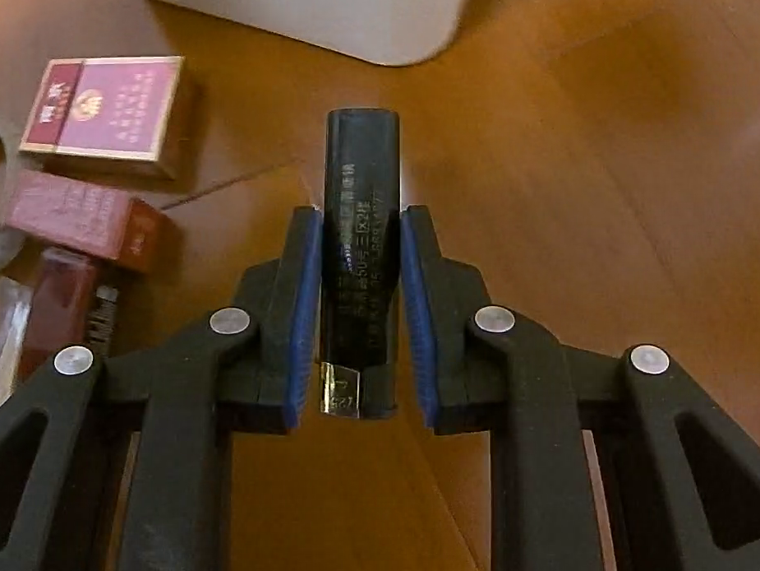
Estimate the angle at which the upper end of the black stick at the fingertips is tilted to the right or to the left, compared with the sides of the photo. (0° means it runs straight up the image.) To the right by 1°
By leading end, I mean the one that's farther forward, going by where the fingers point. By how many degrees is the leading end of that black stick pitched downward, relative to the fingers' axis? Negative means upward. -57
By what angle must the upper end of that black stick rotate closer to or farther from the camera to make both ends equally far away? Turn it farther from the camera by 1°
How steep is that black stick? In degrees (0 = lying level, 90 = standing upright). 11°
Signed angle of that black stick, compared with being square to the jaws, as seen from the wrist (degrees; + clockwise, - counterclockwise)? 1
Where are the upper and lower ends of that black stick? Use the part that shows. 364,108 and 357,419
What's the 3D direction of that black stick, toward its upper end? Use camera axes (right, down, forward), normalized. (0.02, -1.00, -0.06)
